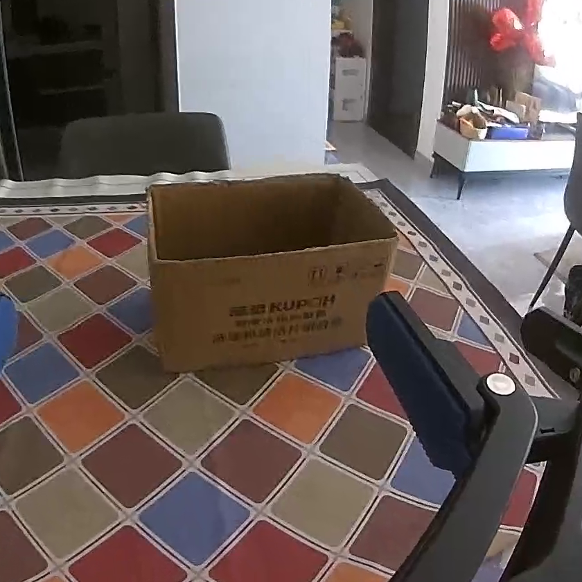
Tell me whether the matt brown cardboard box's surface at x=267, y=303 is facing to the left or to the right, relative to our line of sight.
to the right
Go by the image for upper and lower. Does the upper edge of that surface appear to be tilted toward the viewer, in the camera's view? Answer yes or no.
yes
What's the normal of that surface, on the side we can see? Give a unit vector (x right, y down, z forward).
x=0.27, y=0.65, z=-0.71
